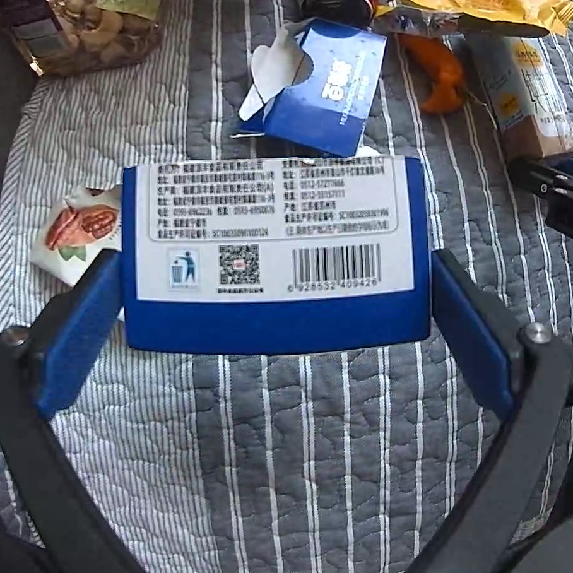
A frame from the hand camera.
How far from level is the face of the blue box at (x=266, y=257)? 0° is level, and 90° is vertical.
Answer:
9°
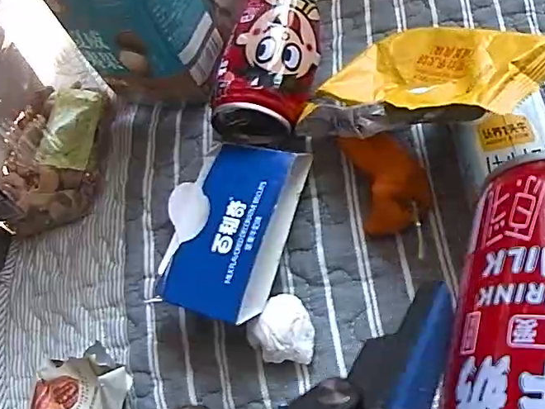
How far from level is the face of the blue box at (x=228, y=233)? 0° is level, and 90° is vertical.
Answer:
11°
